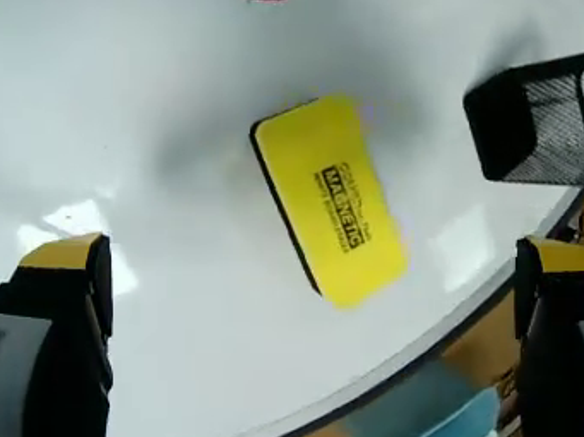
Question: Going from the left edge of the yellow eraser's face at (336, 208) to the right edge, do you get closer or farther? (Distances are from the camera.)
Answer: Farther

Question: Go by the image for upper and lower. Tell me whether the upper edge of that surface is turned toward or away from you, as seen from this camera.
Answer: Toward

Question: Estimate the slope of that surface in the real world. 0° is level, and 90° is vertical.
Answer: 1 degree

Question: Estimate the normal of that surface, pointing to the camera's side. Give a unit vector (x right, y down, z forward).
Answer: (0.29, 0.20, -0.94)

